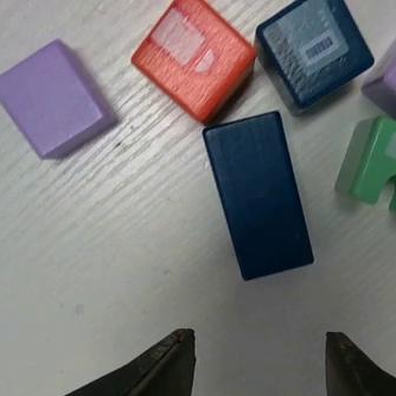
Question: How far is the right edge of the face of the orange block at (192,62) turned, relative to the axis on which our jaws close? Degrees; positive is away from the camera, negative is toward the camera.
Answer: 5

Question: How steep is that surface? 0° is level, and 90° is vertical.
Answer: 1°

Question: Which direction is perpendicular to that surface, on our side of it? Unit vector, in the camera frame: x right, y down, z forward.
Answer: x=-0.08, y=0.10, z=-0.99

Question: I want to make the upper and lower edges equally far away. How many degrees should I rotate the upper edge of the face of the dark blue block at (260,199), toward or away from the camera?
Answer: turn it 6° away from the camera

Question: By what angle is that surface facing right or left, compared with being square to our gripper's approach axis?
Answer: 6° right

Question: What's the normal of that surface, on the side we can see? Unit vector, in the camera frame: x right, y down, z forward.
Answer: x=-0.08, y=0.10, z=-0.99

